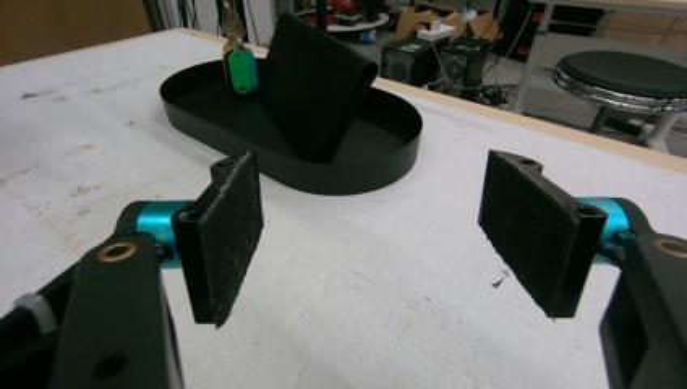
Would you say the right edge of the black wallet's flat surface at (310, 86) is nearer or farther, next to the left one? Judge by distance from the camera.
nearer
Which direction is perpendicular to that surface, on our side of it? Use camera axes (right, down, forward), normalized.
x=-0.77, y=-0.14, z=-0.63
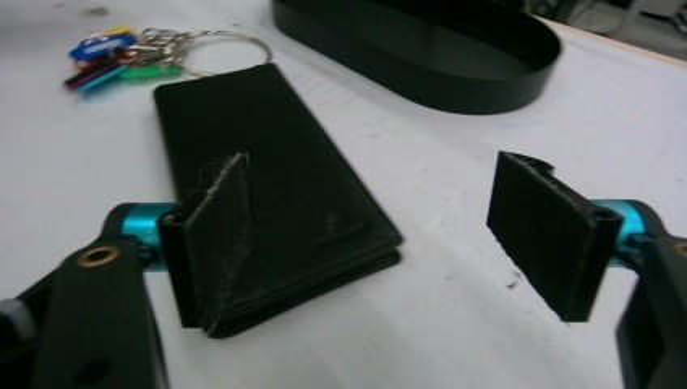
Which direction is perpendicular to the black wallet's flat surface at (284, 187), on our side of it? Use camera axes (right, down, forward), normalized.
x=0.00, y=-0.65, z=-0.76
